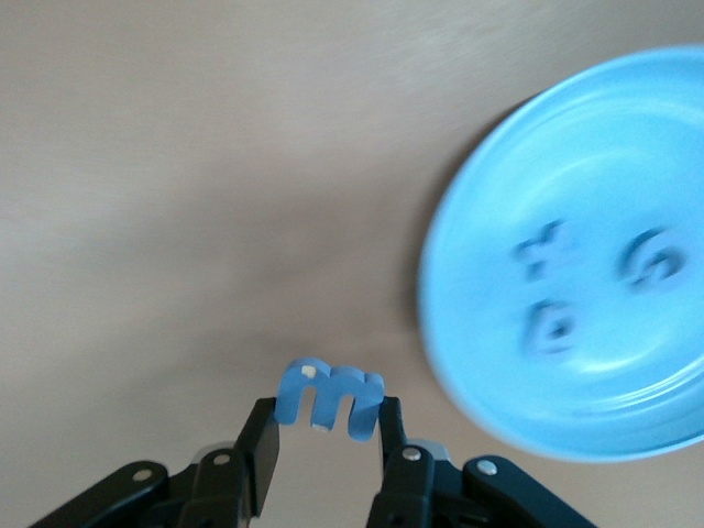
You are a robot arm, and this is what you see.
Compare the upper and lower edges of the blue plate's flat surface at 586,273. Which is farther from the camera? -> Lower
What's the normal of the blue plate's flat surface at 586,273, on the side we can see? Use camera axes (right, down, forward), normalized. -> x=0.01, y=0.26, z=-0.97
